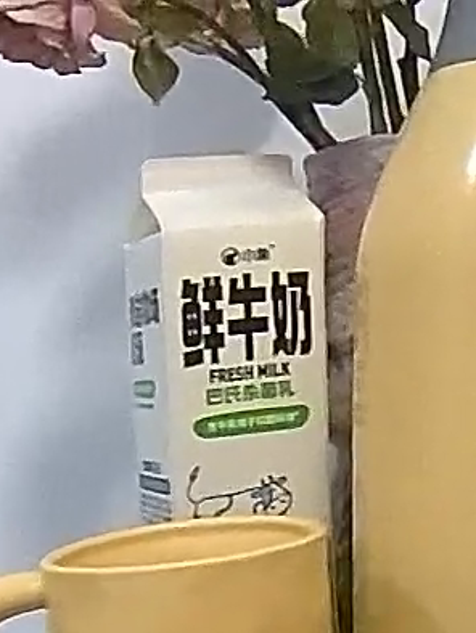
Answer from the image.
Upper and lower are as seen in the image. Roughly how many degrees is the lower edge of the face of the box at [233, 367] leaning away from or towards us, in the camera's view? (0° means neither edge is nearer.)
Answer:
2 degrees towards
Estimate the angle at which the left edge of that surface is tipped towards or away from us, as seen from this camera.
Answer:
15 degrees towards
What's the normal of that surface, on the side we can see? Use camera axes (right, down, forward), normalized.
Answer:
(0.26, -0.07, -0.96)
